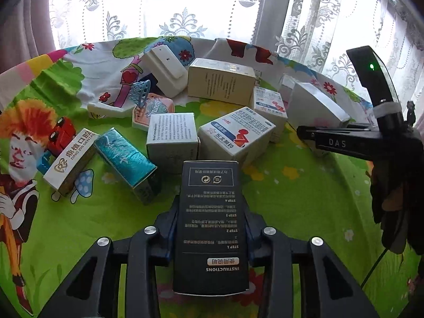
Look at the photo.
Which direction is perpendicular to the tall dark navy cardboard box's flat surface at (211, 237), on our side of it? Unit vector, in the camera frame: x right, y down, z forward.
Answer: (0.02, -0.61, -0.79)
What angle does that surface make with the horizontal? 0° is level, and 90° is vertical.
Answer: 6°
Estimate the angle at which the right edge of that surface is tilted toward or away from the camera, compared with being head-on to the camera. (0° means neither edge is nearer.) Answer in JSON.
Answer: {"direction": "away", "degrees": 1}
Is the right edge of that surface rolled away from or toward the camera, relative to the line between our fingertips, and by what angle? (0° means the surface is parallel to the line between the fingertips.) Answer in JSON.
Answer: {"direction": "none", "degrees": 0}
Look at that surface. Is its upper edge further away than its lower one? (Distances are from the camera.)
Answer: yes
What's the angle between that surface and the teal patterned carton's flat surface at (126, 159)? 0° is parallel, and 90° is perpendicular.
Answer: 6°
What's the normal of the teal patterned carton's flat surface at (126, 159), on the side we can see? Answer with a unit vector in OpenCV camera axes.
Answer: (0.12, -0.61, -0.79)
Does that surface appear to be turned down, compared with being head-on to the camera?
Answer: no
